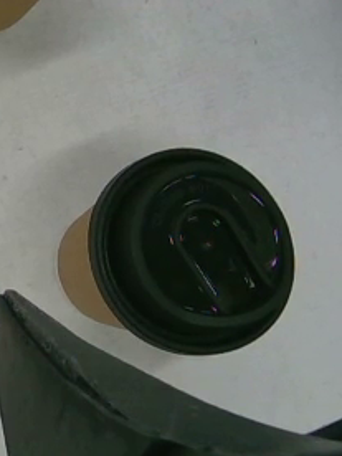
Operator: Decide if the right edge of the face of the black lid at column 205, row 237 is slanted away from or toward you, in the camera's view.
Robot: Away from me
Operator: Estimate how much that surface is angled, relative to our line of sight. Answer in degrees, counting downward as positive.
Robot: -13
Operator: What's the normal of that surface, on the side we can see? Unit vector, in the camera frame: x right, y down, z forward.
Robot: (0.46, -0.20, -0.87)
